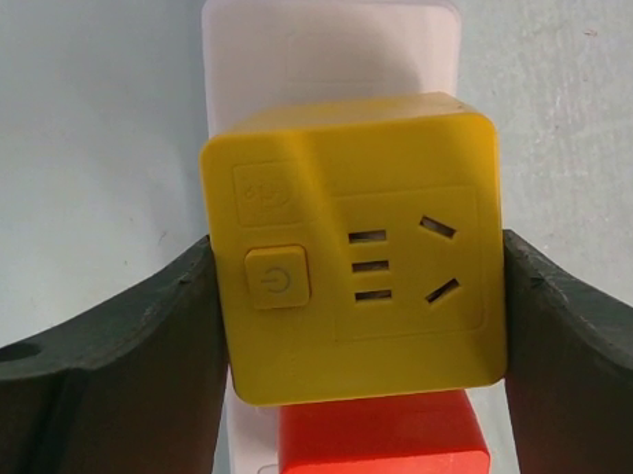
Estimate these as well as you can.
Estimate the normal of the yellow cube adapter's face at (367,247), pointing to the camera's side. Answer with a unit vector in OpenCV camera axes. x=-0.06, y=0.31, z=-0.95
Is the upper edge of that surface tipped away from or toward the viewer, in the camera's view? Toward.
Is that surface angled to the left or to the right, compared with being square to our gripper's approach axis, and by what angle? 3° right.
